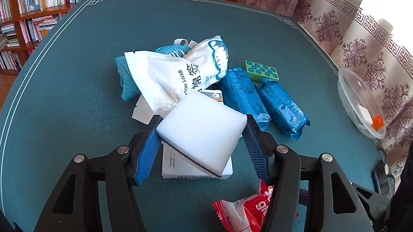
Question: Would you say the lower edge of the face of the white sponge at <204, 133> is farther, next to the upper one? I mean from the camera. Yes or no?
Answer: no

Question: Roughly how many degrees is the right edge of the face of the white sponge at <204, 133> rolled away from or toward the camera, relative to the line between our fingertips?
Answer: 5 degrees away

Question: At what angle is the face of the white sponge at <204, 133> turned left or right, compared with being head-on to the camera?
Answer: 6 degrees right

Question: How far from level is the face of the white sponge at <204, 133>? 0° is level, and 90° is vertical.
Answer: 7 degrees

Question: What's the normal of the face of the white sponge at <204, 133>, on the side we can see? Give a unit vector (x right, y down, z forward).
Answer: [0.11, -0.45, -0.89]

